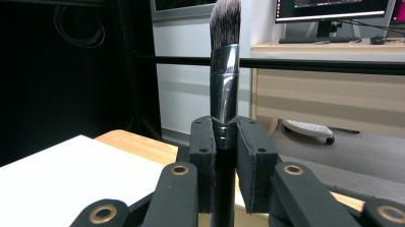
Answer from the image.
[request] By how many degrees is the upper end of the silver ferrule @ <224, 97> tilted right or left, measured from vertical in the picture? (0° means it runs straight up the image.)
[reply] 2 deg right
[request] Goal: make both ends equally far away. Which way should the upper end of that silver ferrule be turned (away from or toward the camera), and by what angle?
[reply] Turn it 3 deg away from the camera
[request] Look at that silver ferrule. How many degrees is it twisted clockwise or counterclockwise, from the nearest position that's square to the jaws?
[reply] 1 deg clockwise
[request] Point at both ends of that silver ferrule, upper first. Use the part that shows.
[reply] <226, 45> and <222, 148>
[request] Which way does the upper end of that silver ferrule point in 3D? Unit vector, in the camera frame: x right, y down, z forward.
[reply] [0.02, -0.99, -0.12]
